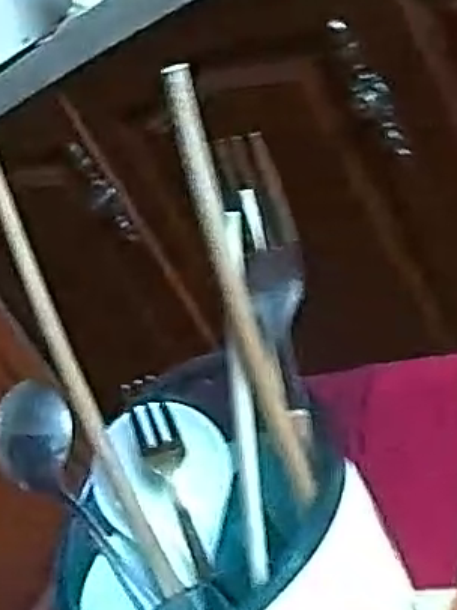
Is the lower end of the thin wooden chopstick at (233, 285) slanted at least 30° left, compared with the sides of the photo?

no

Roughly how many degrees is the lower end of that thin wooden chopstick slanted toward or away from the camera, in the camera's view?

away by 22°

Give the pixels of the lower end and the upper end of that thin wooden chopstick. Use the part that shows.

(307, 504) and (170, 65)

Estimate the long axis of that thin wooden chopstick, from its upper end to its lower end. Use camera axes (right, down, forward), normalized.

(0.30, 0.88, 0.37)

